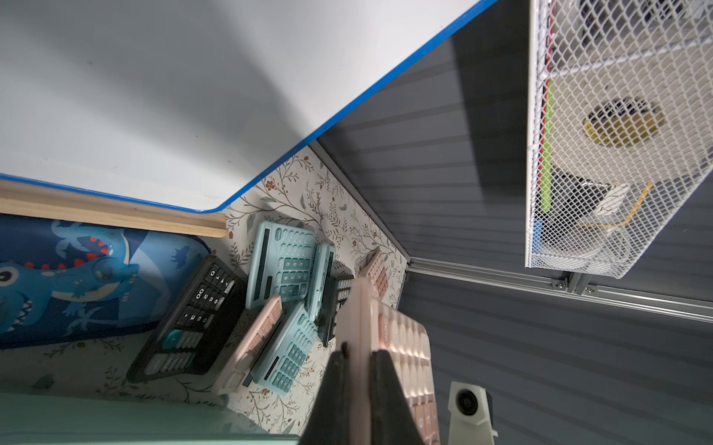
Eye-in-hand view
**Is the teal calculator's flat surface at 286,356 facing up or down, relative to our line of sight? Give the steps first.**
Normal (right, down, forward): (0.88, 0.24, -0.40)
Result: down

